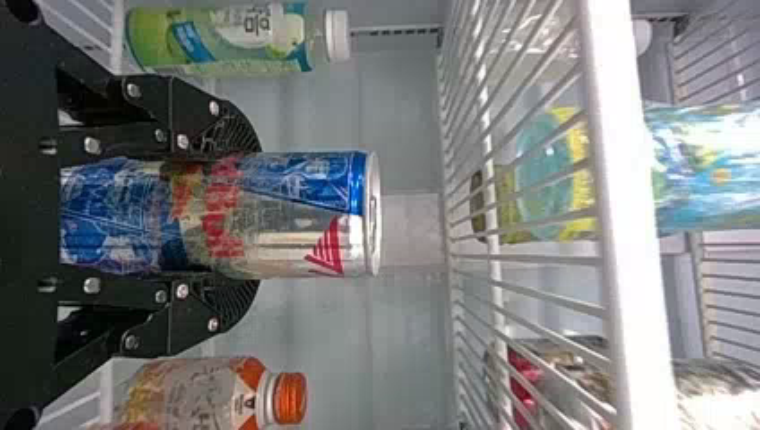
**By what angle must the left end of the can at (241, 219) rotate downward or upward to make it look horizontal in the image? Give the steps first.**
Ends: left (60, 214); right (381, 224)
Result: Turn it down by 2°

